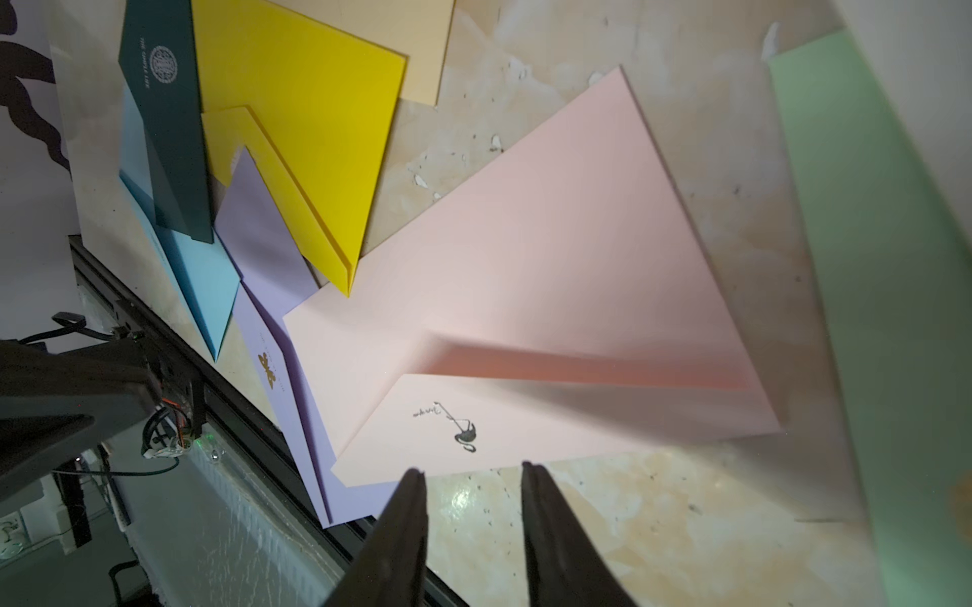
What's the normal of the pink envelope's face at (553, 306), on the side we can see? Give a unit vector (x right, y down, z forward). (-0.49, 0.20, -0.85)
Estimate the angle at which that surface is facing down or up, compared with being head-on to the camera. Down by 13°.
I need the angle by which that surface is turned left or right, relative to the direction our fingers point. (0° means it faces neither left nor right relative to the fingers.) Left by 32°.
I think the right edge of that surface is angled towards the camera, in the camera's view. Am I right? Yep.
